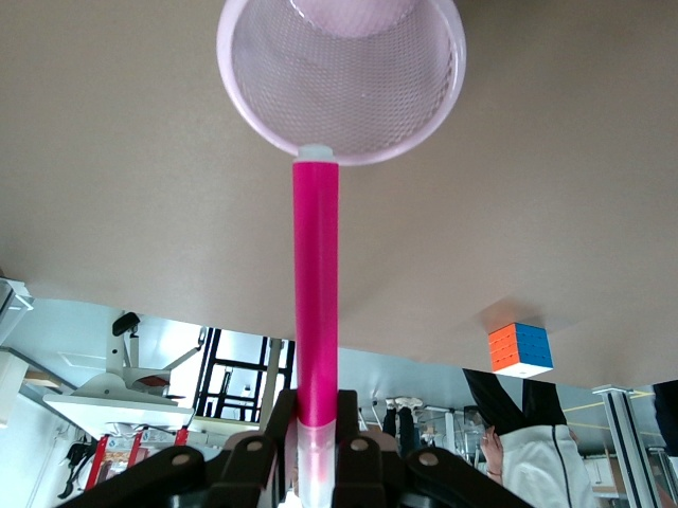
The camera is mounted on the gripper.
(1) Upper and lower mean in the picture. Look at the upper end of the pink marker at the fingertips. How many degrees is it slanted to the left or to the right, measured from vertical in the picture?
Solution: 0 degrees
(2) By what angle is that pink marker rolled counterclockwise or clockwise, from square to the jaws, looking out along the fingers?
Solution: CW by 2 degrees
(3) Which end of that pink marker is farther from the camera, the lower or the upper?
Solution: lower
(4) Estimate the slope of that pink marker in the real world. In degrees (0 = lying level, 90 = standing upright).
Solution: 45 degrees
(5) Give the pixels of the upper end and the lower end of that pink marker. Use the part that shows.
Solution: (x=315, y=145) and (x=318, y=507)
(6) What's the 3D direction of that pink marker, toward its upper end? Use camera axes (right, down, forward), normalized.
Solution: x=0.01, y=-0.97, z=-0.23
